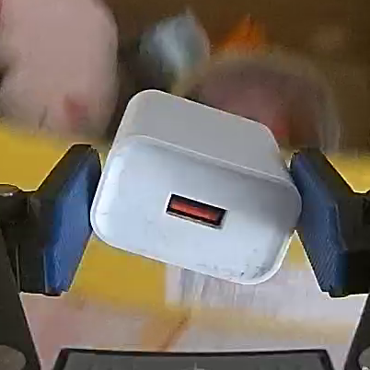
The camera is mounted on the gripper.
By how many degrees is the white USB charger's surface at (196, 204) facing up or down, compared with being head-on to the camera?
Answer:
25° down
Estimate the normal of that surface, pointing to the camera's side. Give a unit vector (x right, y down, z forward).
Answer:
x=-0.01, y=0.39, z=-0.92
